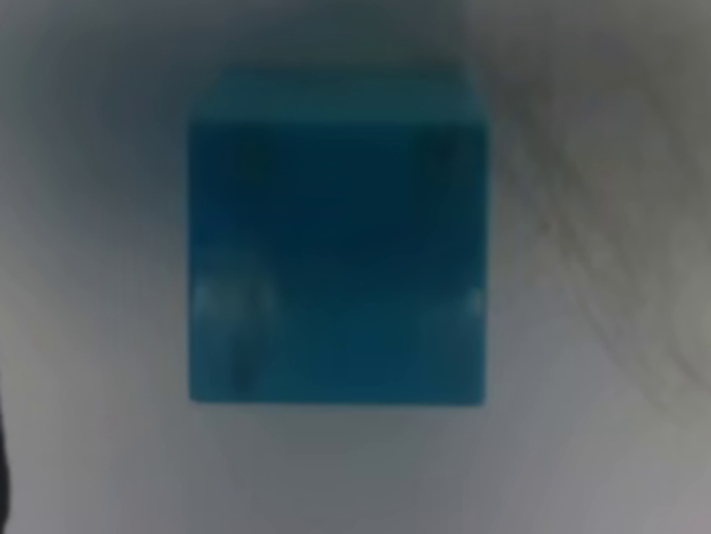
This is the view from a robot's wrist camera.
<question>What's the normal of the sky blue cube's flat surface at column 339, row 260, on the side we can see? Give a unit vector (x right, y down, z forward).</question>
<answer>(-0.02, 0.30, -0.95)</answer>
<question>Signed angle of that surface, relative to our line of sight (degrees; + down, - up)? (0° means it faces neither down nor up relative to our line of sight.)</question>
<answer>17</answer>
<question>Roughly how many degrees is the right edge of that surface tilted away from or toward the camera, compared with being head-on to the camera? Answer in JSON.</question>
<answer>{"direction": "toward", "degrees": 2}</answer>
